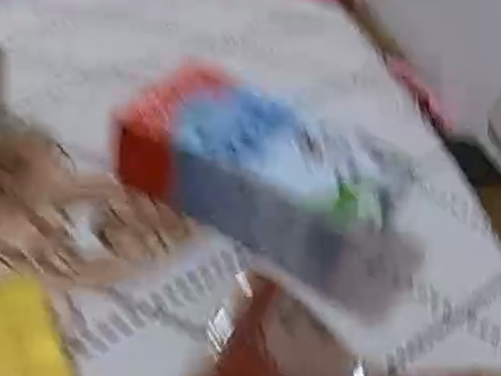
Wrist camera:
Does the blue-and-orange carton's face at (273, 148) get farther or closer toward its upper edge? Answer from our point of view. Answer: farther
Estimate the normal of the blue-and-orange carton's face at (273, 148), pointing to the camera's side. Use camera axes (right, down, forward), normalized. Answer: x=0.14, y=-0.73, z=-0.66
